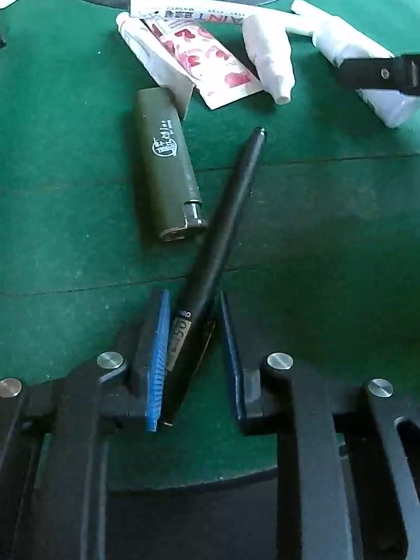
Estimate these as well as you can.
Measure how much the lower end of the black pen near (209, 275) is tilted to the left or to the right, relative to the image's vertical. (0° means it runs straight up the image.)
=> left by 18°
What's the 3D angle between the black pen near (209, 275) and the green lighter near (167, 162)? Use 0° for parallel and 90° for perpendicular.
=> 30°
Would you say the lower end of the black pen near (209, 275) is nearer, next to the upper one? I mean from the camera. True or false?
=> true
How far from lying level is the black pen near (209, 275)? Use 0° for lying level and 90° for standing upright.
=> 2°
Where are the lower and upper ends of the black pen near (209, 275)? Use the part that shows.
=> (159, 422) and (254, 125)
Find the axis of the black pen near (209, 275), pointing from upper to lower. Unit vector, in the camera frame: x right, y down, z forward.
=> [-0.29, 0.93, -0.22]
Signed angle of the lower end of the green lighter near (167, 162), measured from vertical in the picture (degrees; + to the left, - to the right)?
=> -12
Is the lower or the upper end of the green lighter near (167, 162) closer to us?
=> lower
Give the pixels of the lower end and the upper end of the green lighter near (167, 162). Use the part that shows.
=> (183, 237) and (151, 87)
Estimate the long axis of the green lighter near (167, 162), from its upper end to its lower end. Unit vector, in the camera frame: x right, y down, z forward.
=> [0.23, 0.96, -0.18]
